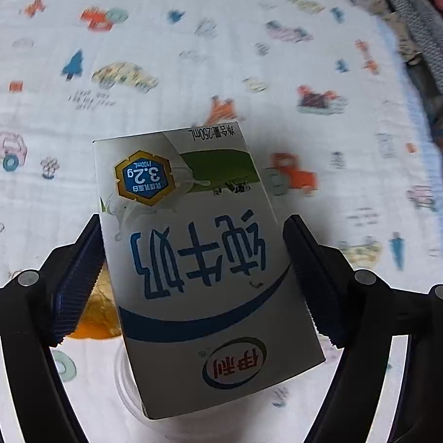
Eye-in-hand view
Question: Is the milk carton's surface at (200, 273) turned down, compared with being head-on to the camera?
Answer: No

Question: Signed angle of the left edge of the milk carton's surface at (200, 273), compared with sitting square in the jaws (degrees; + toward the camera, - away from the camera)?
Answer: 6

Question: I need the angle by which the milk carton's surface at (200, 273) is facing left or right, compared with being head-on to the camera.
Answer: Right by 8°

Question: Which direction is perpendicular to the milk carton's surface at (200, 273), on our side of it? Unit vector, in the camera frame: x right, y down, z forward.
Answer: [0.20, -0.34, -0.92]

